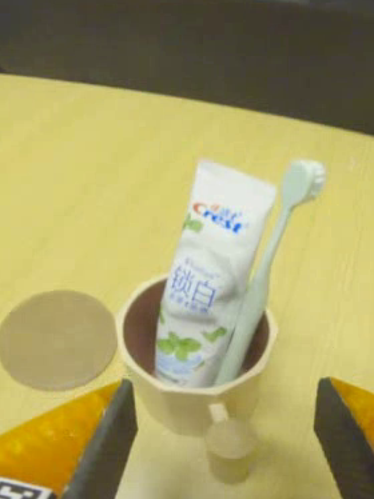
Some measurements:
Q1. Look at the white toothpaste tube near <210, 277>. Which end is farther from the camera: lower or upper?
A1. The lower end

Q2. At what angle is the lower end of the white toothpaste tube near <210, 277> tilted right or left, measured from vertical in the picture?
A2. 15° left

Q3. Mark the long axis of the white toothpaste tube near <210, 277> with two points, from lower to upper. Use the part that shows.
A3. <181, 386> and <238, 167>

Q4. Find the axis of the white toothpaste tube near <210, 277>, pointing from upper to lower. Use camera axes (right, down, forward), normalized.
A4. (-0.20, 0.93, 0.32)

